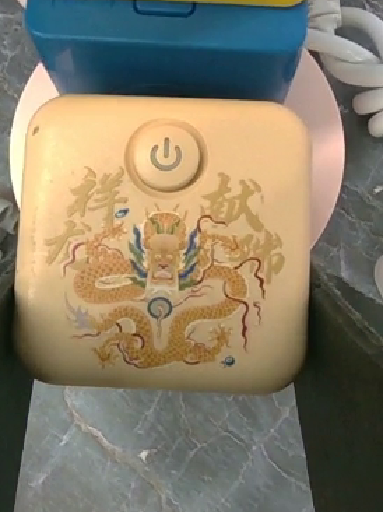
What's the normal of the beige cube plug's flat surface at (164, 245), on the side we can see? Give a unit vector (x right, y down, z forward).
x=0.02, y=0.02, z=-1.00
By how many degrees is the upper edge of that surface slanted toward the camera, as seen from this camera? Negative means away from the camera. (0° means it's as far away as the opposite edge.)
0
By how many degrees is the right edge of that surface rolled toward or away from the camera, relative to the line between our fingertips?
0 degrees.
